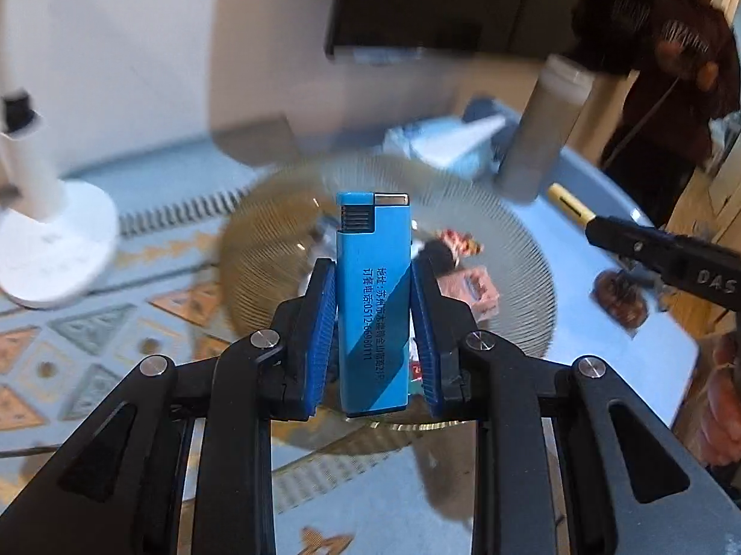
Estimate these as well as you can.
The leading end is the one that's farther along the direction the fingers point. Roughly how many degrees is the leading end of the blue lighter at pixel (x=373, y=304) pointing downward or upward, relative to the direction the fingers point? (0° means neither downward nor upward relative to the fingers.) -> Up by 70 degrees.
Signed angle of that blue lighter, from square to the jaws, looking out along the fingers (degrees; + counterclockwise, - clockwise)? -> 2
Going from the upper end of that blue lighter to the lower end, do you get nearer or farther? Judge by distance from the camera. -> Farther.
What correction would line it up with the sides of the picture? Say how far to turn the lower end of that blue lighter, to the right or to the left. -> Turn it left by 1 degree.
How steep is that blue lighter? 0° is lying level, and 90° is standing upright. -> 47 degrees.
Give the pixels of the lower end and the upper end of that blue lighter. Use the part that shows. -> (x=375, y=416) and (x=370, y=192)
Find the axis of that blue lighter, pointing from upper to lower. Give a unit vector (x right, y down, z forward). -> x=0.02, y=0.98, z=0.19
